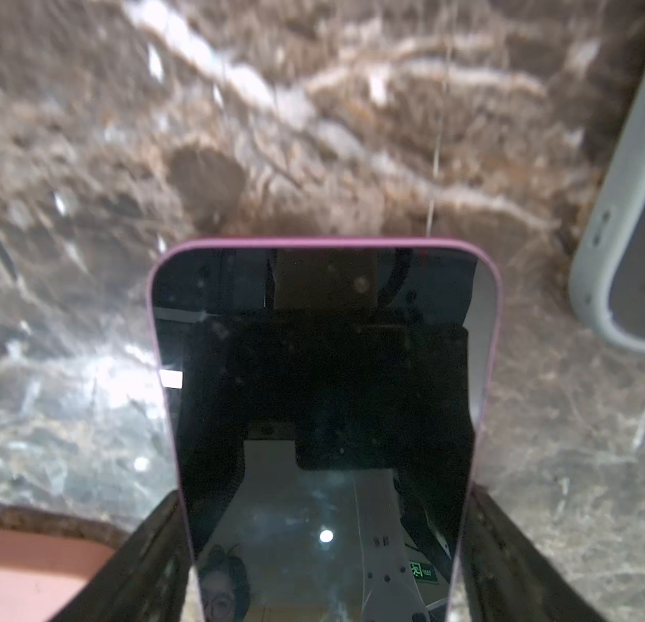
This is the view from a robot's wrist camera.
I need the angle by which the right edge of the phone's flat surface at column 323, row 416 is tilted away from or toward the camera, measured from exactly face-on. 0 degrees
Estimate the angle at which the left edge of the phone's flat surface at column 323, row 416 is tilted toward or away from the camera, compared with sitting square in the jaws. 0 degrees
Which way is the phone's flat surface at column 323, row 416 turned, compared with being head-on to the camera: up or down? down
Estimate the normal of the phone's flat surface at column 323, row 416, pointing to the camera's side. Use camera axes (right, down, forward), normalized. x=0.00, y=0.27, z=-0.96
